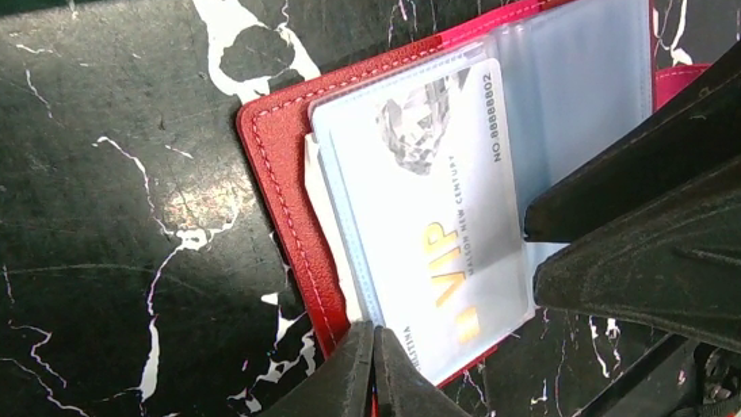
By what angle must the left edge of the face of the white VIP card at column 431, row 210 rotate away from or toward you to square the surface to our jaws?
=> turn it away from me by 34°
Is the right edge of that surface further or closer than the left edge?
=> further
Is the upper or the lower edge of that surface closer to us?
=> upper
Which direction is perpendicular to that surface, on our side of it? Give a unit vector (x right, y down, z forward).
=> (0.55, 0.19, -0.82)
